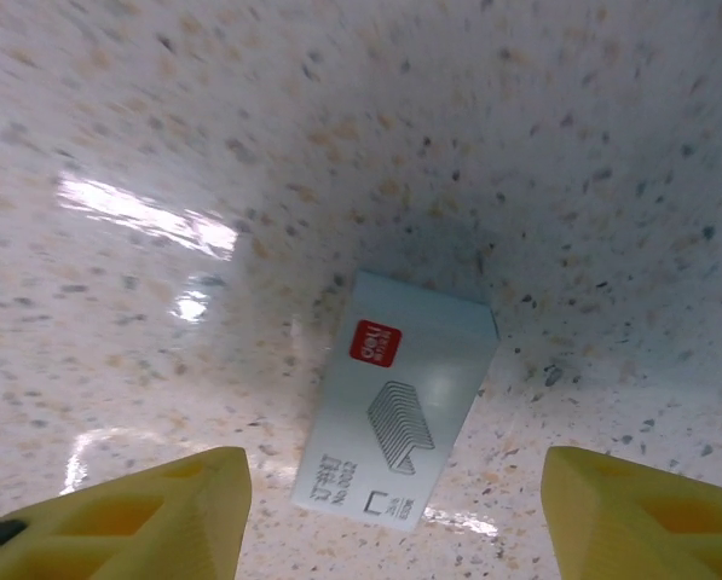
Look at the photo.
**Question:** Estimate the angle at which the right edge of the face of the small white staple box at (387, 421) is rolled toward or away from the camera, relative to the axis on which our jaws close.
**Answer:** 3 deg toward

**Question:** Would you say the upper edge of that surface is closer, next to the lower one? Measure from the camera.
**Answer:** yes

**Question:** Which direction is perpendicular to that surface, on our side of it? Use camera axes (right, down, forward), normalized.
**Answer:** (-0.12, 0.36, -0.92)

